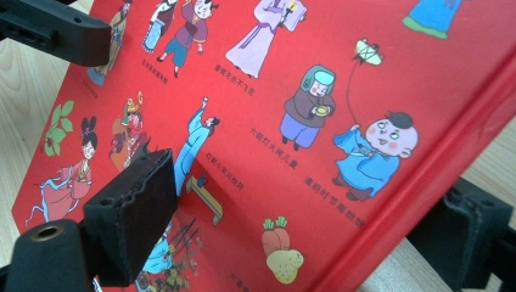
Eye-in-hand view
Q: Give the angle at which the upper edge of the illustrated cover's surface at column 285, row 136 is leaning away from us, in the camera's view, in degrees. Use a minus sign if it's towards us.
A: 5
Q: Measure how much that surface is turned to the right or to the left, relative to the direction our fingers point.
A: left by 30 deg
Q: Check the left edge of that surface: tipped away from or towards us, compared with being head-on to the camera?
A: away
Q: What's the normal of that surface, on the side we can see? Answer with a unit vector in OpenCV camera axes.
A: (-0.47, -0.05, -0.88)
